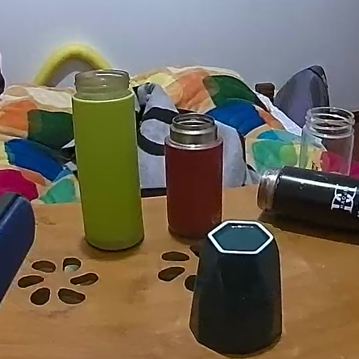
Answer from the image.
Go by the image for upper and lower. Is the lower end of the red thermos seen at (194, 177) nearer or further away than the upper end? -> Further away
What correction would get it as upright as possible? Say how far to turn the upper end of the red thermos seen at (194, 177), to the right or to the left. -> Turn it 1° to the right
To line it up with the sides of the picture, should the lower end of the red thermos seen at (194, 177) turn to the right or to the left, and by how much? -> Turn it 1° to the left
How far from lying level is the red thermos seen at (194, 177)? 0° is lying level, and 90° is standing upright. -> 85°
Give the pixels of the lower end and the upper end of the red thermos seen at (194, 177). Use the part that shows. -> (195, 242) and (192, 113)
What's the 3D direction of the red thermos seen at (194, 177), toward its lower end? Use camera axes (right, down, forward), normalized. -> (0.03, 0.93, 0.37)
